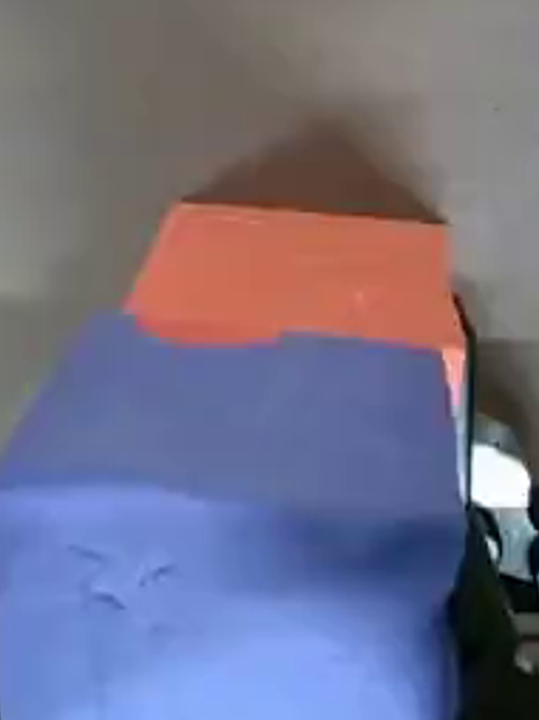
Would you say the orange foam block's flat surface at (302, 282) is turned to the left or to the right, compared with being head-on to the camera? Right
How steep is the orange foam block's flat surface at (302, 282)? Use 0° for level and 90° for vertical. 85 deg
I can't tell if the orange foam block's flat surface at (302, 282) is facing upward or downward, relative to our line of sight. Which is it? Up
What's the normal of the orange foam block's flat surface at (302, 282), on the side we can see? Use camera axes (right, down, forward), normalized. [0.07, -0.91, -0.42]
